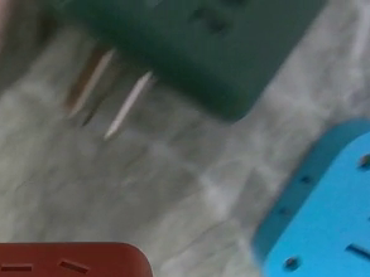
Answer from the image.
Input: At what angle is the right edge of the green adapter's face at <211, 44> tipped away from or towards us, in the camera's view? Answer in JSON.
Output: {"direction": "away", "degrees": 22}
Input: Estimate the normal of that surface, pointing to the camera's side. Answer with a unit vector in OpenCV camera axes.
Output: [0.33, 0.20, -0.92]
